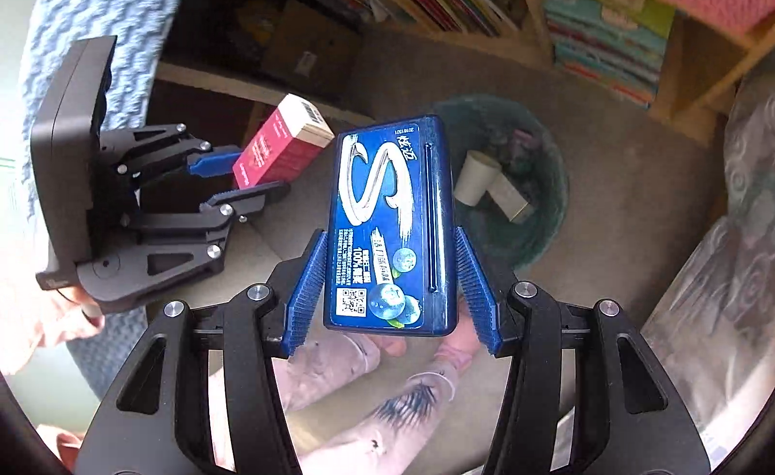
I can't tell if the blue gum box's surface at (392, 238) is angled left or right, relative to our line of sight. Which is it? left
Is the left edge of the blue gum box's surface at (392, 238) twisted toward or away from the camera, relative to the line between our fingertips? away from the camera
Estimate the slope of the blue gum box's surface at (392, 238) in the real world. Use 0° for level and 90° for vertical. 25°
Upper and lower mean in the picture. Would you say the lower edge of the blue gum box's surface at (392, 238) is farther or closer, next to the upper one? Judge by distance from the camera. closer
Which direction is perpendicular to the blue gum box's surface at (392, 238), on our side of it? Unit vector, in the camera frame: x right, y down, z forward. x=-0.31, y=-0.23, z=-0.92
